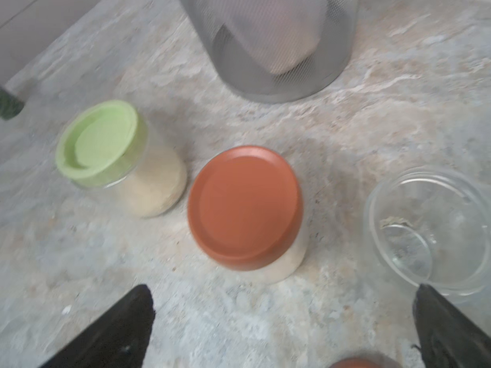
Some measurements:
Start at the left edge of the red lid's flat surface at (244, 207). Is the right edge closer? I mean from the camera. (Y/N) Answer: Y
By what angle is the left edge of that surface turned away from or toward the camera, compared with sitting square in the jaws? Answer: 12° away from the camera
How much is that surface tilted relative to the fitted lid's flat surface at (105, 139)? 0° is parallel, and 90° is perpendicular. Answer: 4°
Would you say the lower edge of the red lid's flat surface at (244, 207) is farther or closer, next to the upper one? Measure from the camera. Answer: closer
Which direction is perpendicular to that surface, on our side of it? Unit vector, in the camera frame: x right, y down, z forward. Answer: [-0.32, -0.38, -0.87]
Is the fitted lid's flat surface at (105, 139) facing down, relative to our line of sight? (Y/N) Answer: N
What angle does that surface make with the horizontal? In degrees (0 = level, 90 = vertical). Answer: 7°
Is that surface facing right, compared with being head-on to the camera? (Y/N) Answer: N
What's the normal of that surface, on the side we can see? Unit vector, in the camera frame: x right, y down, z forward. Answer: [-0.39, -0.39, -0.84]
